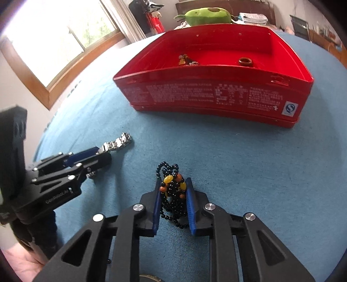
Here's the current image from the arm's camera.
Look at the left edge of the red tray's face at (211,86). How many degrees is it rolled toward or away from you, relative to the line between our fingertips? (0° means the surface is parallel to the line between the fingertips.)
21 degrees away.
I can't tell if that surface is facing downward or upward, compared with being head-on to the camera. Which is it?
Down.
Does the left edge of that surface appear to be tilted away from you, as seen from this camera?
Yep.
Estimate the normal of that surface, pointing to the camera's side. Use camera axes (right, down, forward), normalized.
x=-0.35, y=0.83, z=-0.42
